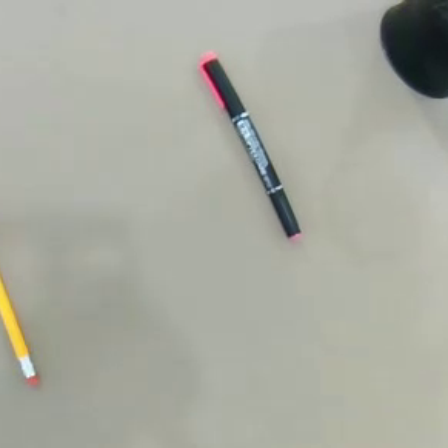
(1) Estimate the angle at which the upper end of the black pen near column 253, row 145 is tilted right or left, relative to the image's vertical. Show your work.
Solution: Ends: upper column 205, row 54; lower column 297, row 239
Result: 26 deg left
